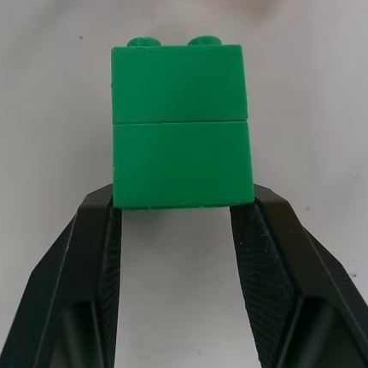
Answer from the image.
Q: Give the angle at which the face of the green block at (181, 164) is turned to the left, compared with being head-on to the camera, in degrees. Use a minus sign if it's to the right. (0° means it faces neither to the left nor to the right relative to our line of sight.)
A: -4
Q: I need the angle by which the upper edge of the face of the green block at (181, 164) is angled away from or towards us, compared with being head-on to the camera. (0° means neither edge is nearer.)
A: Away by 7 degrees
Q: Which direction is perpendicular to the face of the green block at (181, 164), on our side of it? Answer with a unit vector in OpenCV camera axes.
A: x=0.07, y=-0.06, z=-1.00
